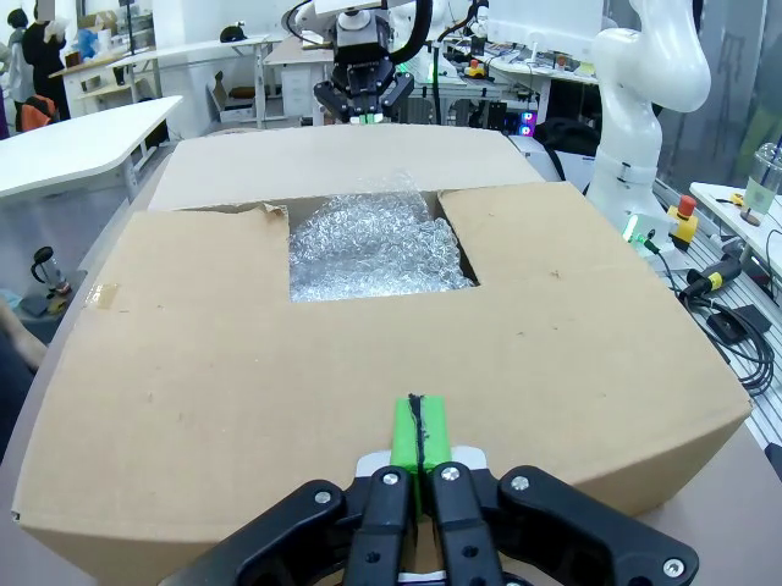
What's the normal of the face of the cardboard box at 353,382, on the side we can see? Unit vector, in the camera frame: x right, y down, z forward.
(0.03, -0.78, -0.62)
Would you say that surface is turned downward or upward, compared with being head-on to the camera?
up
